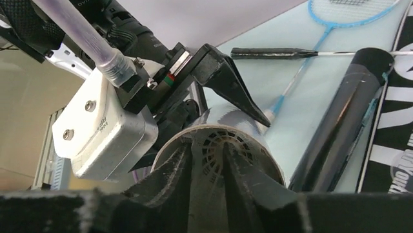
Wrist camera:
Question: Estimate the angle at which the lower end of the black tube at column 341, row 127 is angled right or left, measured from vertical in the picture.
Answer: left by 26°

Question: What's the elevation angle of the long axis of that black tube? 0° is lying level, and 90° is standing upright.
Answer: 3°

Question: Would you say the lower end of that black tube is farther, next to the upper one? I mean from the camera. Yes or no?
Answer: no

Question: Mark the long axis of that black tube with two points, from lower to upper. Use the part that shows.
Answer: column 306, row 197 and column 379, row 49

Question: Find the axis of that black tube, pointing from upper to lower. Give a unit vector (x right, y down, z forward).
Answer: [-0.51, 0.84, -0.17]

